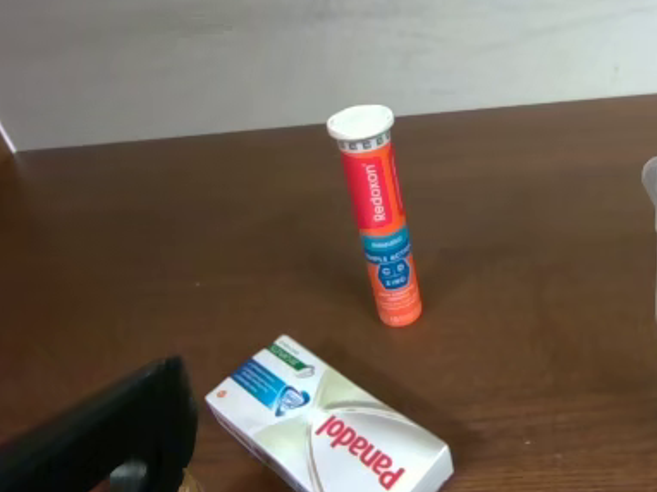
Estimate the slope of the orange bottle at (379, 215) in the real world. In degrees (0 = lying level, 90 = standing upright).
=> 86°.
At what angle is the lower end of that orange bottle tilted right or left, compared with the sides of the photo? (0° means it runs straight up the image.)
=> Right by 13°.
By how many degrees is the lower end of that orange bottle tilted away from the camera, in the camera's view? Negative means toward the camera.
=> 37
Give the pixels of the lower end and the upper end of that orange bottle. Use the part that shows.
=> (404, 325) and (355, 106)
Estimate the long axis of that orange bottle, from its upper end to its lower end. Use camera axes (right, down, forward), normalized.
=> [0.23, 0.76, 0.61]
